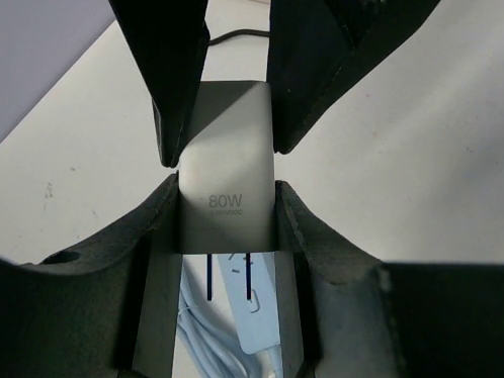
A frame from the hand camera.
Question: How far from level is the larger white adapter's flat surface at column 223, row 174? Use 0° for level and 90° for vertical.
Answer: 28 deg

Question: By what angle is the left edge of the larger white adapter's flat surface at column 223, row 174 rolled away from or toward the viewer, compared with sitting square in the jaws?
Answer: 1 deg away

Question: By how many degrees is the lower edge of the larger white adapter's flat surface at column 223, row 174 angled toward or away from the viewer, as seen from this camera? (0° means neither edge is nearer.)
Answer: 7 deg toward

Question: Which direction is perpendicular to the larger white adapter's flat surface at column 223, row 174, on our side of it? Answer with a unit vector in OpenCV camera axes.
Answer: [-0.02, -0.08, -1.00]

